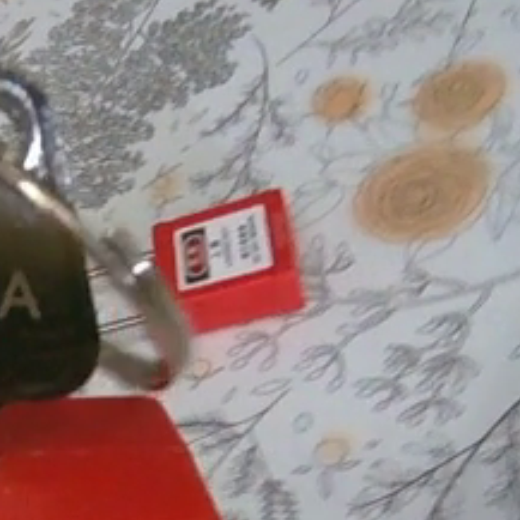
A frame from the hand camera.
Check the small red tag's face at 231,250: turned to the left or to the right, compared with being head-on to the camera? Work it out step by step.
Normal (right, down, forward): (-0.23, -0.58, -0.78)
Result: left
